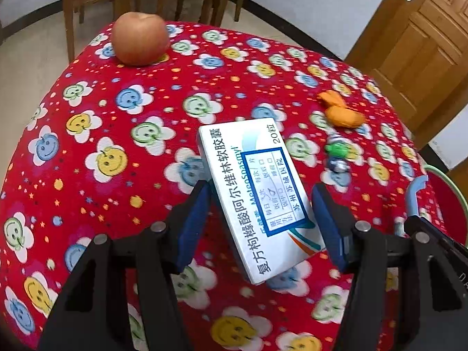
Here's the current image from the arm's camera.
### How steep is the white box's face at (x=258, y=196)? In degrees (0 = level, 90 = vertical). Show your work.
Normal (right, down, forward): [0.25, -0.31, -0.92]
Up: [0.22, -0.45, -0.87]
Result: 9°

